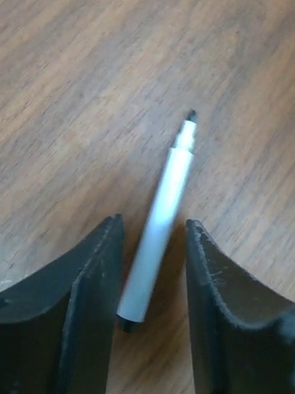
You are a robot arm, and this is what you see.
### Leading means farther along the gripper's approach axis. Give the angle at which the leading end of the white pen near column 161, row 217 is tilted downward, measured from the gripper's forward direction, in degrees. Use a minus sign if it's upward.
-34

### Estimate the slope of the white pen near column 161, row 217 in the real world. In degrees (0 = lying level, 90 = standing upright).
2 degrees.

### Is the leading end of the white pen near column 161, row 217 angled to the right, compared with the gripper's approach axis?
Yes.

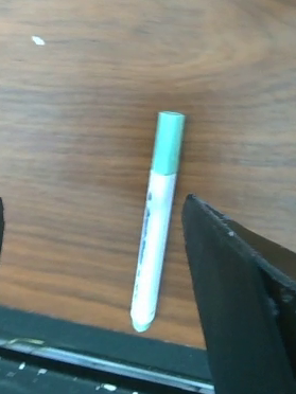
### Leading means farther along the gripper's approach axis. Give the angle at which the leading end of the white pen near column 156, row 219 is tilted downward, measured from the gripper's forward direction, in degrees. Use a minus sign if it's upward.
-54

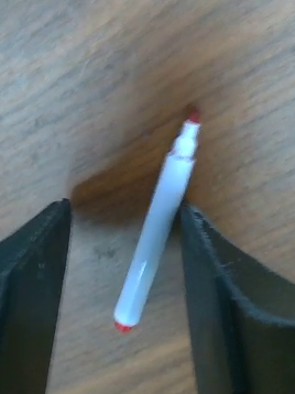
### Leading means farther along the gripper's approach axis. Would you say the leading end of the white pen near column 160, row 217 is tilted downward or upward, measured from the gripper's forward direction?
Up.

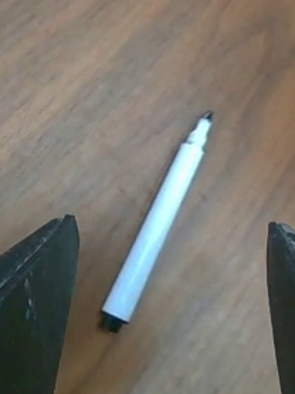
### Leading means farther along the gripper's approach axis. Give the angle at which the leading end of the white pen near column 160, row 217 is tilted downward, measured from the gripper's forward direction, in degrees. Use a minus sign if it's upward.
-22

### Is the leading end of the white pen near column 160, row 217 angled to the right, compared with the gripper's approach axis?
Yes.

